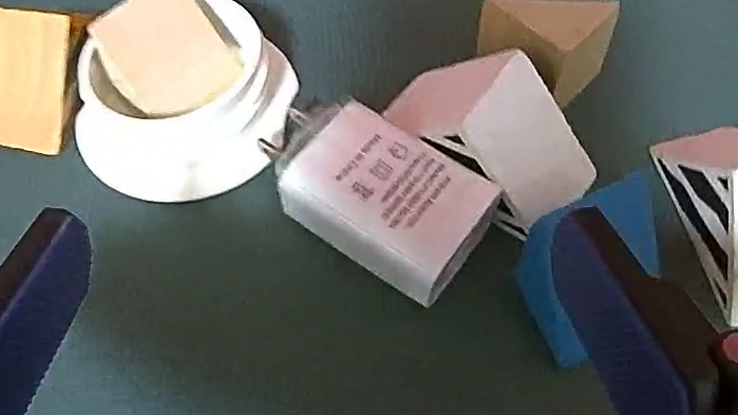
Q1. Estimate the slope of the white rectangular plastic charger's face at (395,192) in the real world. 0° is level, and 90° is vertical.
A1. 3°

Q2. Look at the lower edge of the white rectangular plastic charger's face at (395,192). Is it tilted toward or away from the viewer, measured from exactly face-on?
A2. toward

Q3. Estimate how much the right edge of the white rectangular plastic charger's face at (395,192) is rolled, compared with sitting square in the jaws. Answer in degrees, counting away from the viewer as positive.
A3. -4

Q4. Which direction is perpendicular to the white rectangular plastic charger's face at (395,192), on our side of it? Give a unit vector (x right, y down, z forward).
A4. (-0.01, -0.46, -0.89)

